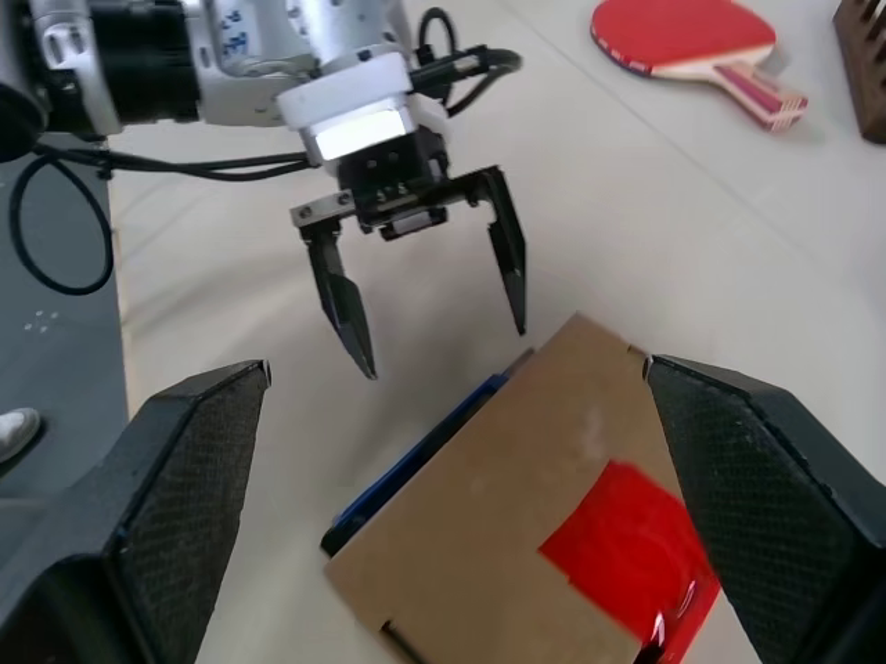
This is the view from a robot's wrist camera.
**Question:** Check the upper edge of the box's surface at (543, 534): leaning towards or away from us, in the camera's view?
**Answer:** Away

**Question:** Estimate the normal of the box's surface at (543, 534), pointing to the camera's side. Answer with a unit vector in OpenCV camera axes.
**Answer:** [-0.04, -0.60, -0.80]

